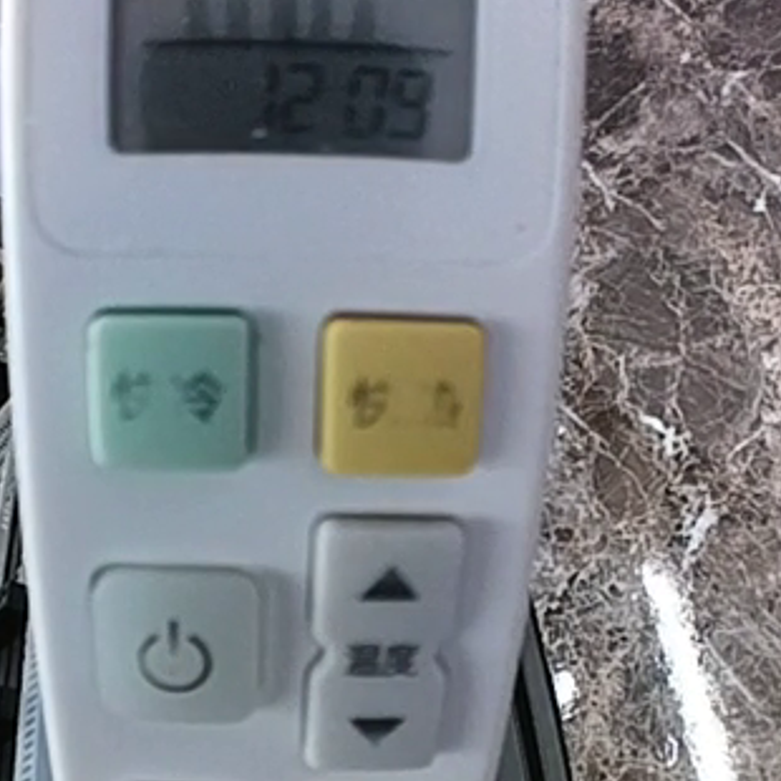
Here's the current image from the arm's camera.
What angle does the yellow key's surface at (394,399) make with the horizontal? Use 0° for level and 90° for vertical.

65 degrees

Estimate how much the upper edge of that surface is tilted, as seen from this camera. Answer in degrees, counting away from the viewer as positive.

-13

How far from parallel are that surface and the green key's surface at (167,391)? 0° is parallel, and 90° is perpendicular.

1 degree

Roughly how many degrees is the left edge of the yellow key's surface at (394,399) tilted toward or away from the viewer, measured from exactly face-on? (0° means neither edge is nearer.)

toward by 6 degrees

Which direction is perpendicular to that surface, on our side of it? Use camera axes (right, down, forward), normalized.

(0.10, 0.21, -0.97)

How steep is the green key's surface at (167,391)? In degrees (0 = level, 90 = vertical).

66 degrees

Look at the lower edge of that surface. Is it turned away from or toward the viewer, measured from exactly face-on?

away

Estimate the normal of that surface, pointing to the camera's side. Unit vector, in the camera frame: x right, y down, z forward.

(0.11, 0.22, -0.97)

